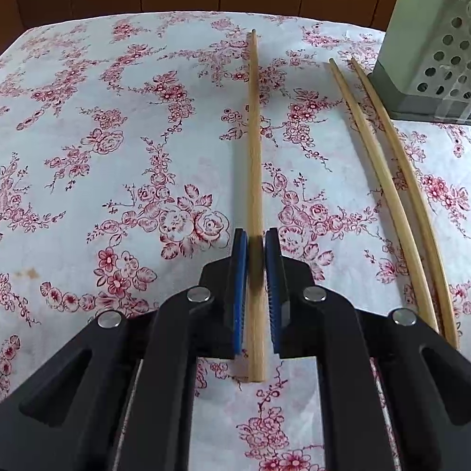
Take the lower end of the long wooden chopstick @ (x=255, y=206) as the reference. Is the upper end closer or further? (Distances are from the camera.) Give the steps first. Ends: upper (x=253, y=29); lower (x=257, y=382)
Axis, lower to upper (right, down, forward): [0.03, -0.91, 0.41]
Result: further
